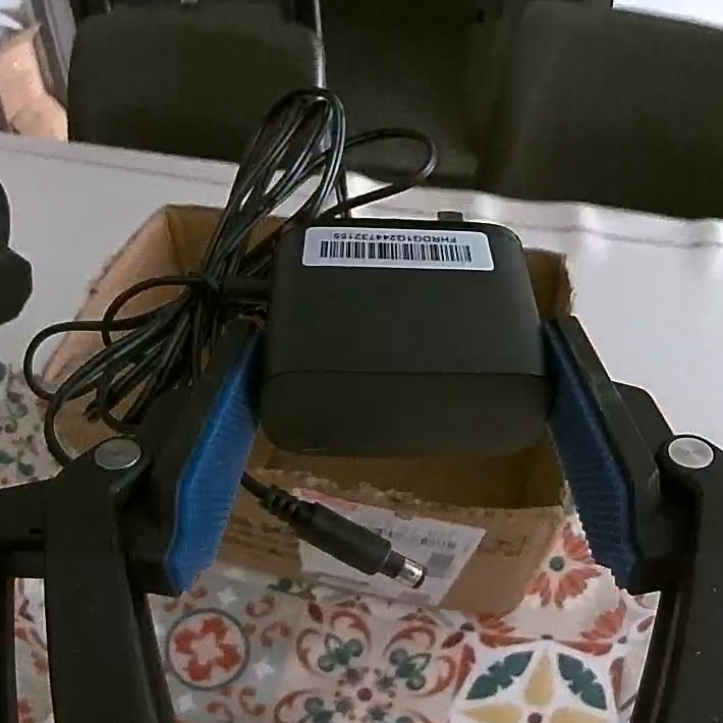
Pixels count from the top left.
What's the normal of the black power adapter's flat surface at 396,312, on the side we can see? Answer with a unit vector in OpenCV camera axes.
(0.02, -0.51, -0.86)
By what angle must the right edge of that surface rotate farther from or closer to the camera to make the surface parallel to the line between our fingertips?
Turn it 4° closer to the camera
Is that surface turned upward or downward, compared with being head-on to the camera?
Up
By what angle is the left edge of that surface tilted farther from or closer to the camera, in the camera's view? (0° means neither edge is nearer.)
4° closer
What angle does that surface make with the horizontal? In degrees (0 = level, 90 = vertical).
7°
